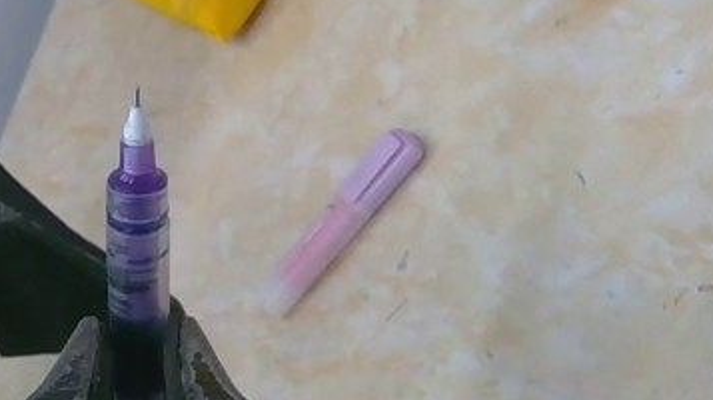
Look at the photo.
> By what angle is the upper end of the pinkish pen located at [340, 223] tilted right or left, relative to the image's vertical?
40° right.
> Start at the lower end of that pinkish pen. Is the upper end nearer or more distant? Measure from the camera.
Nearer.
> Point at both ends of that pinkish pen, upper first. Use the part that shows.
[414, 134] and [269, 309]
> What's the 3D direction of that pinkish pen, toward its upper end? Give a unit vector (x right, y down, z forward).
(0.62, -0.77, -0.18)
